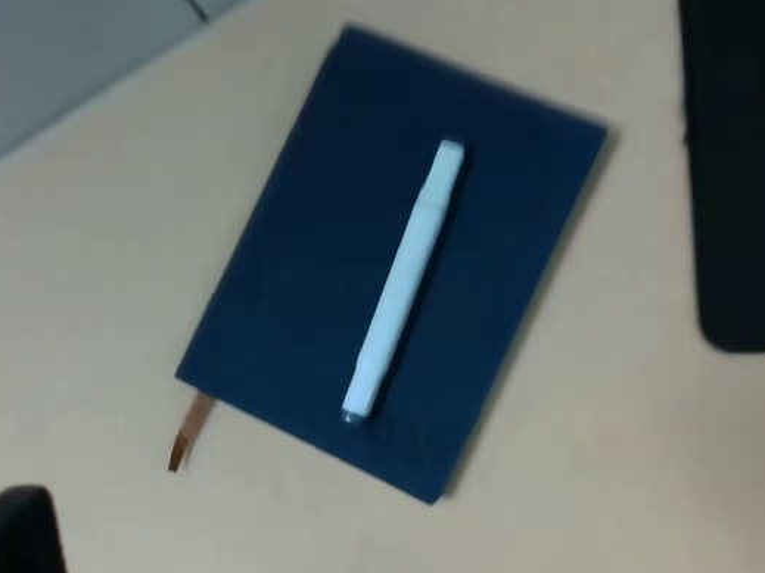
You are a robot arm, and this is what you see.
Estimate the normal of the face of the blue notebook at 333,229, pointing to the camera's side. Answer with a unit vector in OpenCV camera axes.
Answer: [-0.15, -0.20, -0.97]
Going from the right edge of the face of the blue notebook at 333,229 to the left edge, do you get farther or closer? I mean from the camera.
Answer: farther
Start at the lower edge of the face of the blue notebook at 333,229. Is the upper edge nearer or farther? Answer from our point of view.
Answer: farther
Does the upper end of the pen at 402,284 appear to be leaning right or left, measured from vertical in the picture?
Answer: right
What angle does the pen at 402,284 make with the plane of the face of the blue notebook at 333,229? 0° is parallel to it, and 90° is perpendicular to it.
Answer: 0°
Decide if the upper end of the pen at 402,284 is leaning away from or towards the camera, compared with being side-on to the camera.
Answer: away
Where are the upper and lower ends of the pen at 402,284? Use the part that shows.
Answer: 455,142 and 350,423
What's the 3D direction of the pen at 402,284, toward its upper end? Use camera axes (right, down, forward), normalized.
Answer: [0.35, -0.93, 0.14]
